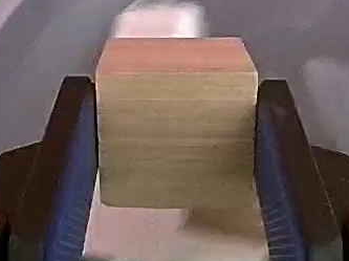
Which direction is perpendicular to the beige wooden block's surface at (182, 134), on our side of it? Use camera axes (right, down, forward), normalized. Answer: (-0.01, 0.42, -0.91)
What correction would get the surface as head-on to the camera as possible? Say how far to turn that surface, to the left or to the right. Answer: 0°
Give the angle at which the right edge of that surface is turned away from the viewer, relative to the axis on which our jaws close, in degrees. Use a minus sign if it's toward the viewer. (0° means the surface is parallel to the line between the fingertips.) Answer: -1
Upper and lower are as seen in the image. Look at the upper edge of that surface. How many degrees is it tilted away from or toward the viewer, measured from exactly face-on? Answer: 25° toward the viewer
